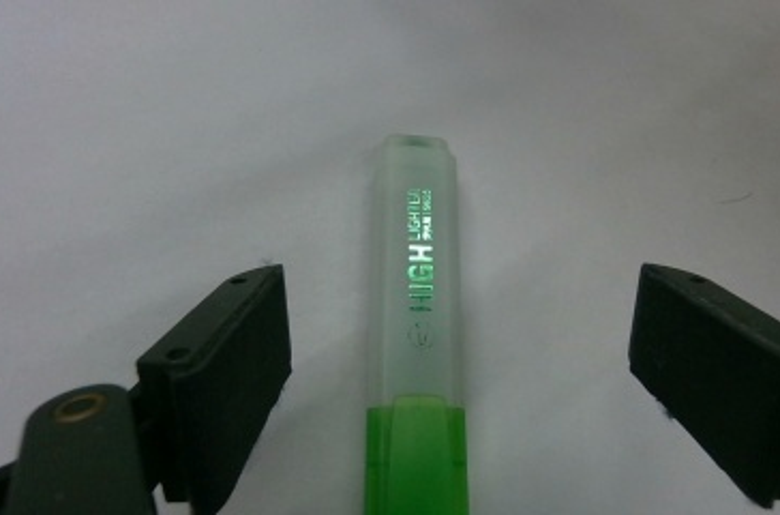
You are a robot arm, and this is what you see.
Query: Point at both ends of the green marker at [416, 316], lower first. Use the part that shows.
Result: [415, 514] and [417, 136]
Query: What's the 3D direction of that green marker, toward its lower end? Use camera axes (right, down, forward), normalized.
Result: [-0.03, 0.91, -0.42]
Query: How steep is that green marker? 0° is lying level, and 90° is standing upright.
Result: 1°
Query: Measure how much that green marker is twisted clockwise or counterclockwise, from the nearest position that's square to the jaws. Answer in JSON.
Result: {"direction": "none", "degrees": 0}
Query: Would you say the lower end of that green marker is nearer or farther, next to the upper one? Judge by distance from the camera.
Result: Nearer
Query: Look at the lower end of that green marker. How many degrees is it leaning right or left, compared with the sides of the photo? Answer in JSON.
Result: {"direction": "none", "degrees": 0}
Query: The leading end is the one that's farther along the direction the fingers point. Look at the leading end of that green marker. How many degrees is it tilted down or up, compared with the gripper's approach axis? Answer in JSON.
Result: {"direction": "up", "degrees": 48}
